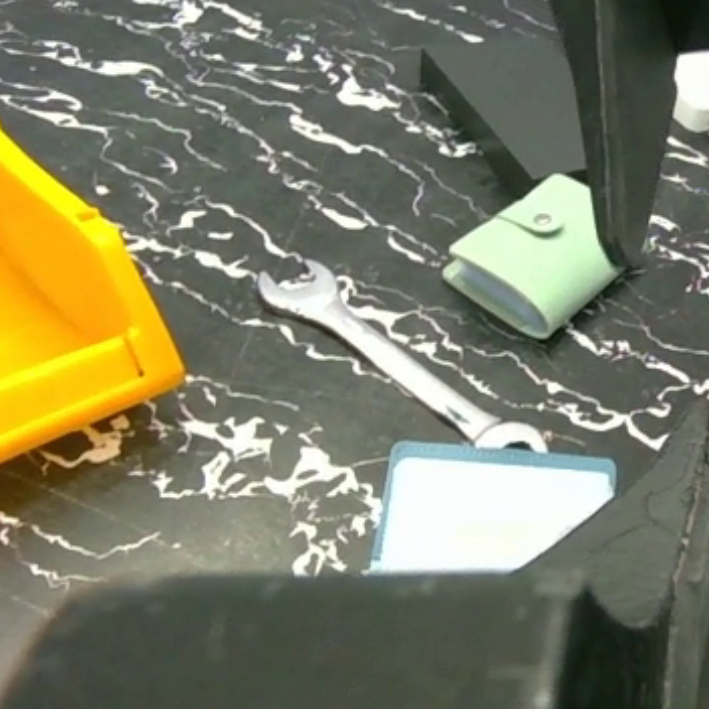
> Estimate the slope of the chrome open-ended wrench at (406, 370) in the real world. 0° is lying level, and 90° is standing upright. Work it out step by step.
Ends: left (269, 264); right (532, 467)
Axis, right to left (right, down, forward): (-0.66, -0.56, 0.50)
Up: (0.00, -0.67, -0.74)
Result: 0 deg
